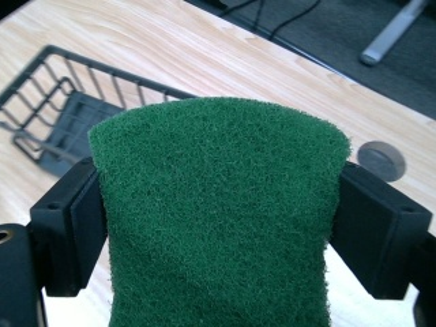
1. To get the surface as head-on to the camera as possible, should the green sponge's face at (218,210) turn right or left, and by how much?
Turn it 6° left.
